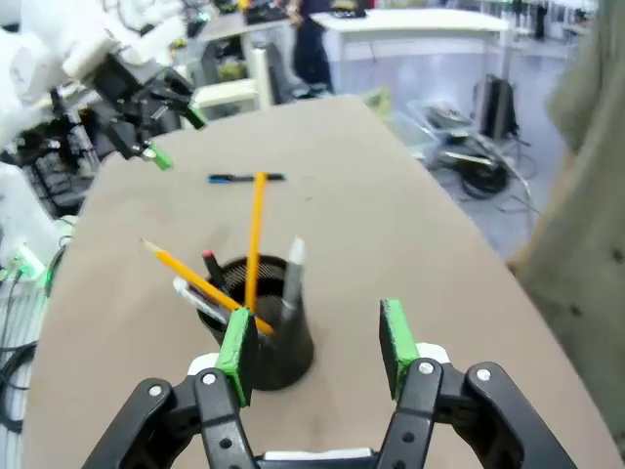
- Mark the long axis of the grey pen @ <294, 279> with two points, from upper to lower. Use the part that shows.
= <299, 237> and <288, 320>
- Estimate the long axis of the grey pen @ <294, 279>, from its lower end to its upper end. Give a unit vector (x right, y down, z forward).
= (0.14, -0.96, -0.26)
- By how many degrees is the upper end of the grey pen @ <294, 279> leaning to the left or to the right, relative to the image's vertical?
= 7° right
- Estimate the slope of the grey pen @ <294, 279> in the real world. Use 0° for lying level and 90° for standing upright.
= 59°
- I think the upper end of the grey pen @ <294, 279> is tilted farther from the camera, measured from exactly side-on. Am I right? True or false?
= False
